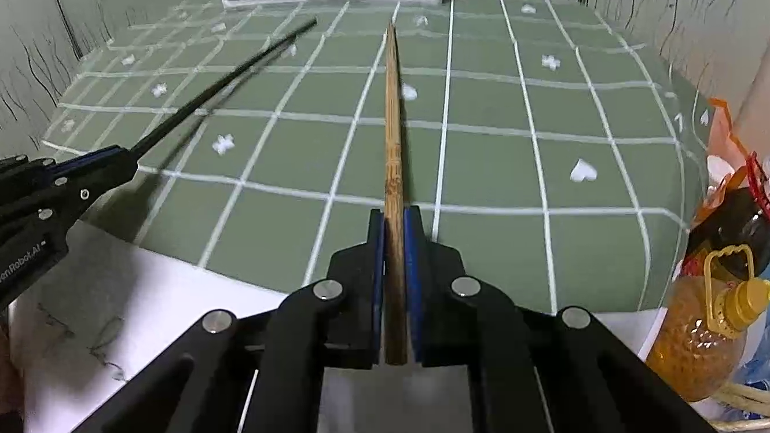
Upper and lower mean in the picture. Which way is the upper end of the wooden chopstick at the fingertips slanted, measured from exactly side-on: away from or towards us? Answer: Away from us
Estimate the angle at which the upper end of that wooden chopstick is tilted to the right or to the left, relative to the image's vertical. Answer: 1 degree to the left
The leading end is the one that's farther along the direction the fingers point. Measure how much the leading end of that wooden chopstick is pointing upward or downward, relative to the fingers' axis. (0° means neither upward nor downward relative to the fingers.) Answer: 24 degrees upward
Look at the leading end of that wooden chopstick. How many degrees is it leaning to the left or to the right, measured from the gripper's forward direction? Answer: 0 degrees
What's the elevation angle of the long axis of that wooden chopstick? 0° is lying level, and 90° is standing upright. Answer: 5 degrees
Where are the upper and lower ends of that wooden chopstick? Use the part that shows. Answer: x=392, y=23 and x=397, y=365
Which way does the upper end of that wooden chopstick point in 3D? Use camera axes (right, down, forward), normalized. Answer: x=0.01, y=-0.79, z=0.61
